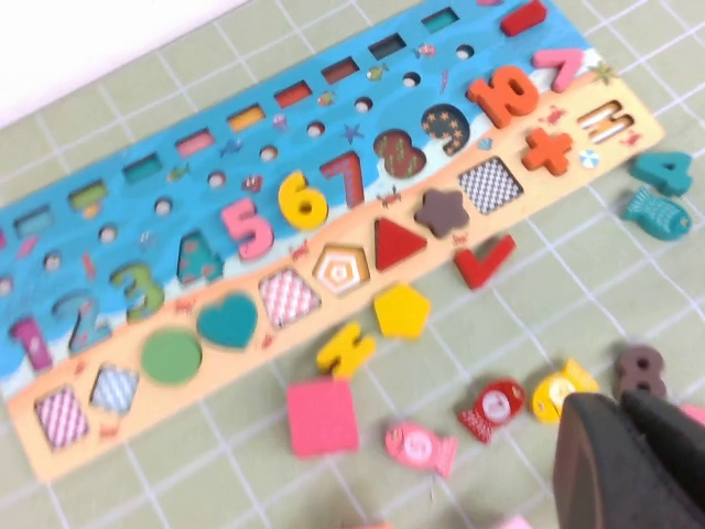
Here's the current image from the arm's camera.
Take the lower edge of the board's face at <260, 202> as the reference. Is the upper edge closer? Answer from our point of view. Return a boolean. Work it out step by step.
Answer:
Normal (right, down, forward): x=-0.03, y=-0.38, z=-0.93
Result: False
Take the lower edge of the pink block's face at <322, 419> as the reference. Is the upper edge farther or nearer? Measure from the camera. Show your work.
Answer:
Normal (right, down, forward): x=-0.03, y=-0.37, z=-0.93
Result: Farther.
